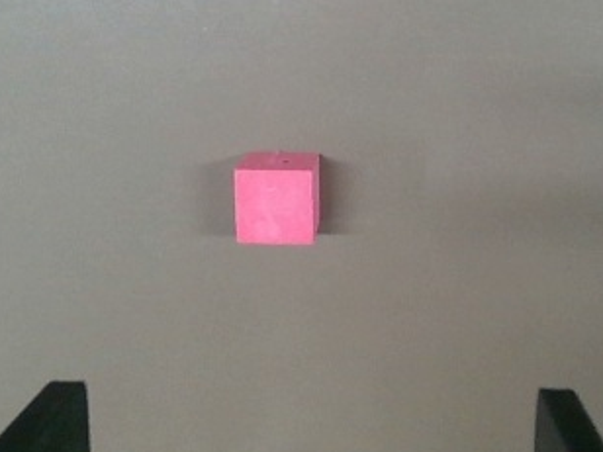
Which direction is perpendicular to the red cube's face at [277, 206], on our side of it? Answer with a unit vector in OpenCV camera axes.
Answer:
x=-0.12, y=0.31, z=-0.94
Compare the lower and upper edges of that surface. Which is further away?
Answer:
lower
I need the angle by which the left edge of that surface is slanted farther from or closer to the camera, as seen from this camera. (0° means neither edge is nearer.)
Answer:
farther by 9 degrees
